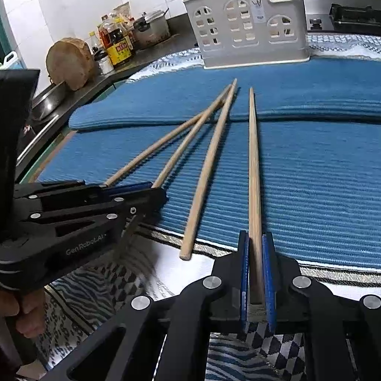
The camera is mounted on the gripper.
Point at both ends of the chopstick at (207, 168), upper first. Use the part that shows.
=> (236, 79) and (183, 259)
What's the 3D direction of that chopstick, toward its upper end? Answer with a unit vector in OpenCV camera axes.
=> (0.25, -0.80, 0.54)
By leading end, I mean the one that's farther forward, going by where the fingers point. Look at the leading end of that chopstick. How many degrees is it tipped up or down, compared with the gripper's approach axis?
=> 37° up
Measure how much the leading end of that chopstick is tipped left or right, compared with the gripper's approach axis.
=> 7° right
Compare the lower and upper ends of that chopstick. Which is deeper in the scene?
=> Upper
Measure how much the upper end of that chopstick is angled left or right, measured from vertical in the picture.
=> 16° right
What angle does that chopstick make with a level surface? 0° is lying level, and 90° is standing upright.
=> 4°
